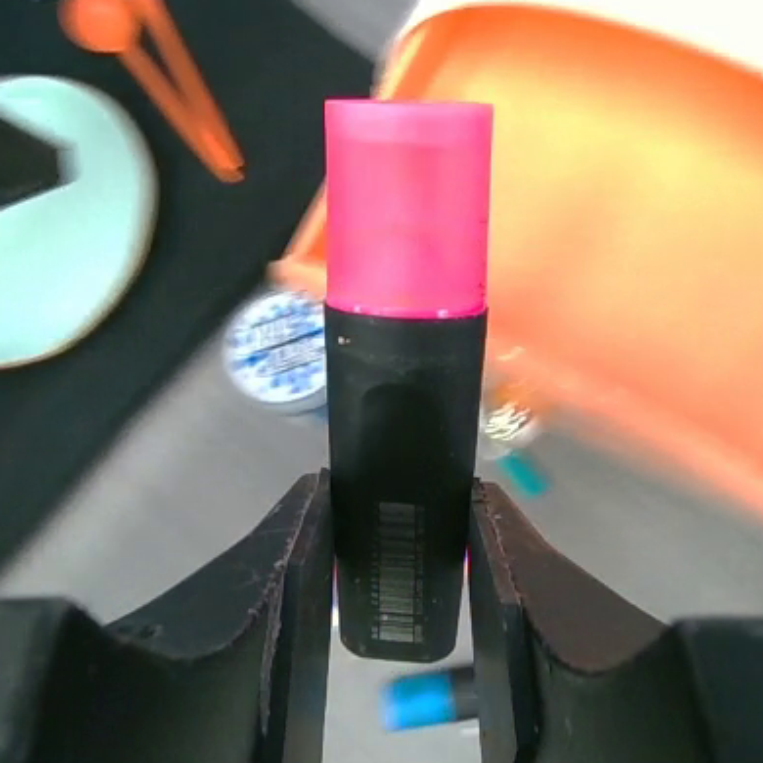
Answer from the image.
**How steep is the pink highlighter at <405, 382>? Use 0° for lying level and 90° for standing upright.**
32 deg

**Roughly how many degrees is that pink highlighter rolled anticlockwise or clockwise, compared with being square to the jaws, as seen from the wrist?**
1 deg clockwise

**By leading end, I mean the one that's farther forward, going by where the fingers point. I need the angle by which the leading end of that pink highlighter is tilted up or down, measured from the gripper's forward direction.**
63 deg up

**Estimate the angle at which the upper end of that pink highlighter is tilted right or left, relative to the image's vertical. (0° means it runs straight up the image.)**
1 deg right

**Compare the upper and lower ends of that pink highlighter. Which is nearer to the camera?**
The upper end

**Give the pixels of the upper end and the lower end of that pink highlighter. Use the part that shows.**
<410, 101> and <400, 660>

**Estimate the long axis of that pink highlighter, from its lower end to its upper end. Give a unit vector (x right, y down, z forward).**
(0.00, -0.93, -0.37)

